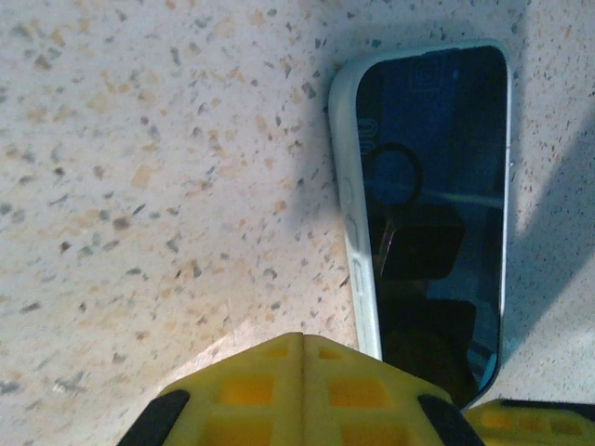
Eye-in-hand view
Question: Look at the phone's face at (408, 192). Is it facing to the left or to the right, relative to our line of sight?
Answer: Right

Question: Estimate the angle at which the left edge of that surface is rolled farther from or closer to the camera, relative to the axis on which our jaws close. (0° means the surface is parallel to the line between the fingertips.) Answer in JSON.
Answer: {"direction": "closer", "degrees": 29}

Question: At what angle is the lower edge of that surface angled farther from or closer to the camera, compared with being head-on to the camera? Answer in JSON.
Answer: {"direction": "farther", "degrees": 8}

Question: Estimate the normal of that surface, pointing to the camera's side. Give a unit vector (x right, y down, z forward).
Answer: [0.46, 0.16, -0.87]

